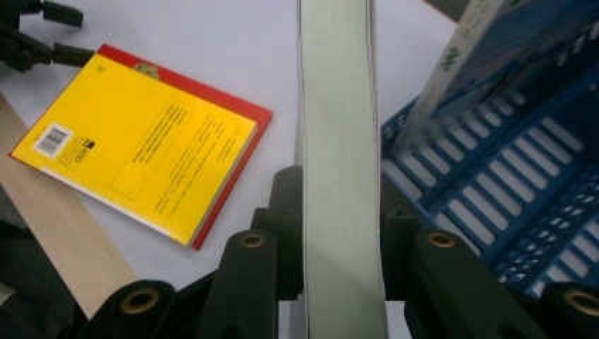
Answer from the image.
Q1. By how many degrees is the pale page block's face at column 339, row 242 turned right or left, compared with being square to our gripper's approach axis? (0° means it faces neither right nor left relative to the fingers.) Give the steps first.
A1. Normal (right, down, forward): [0.00, -0.21, -0.98]
Fingers: [-0.01, -0.31, 0.95]
Result: 0 deg

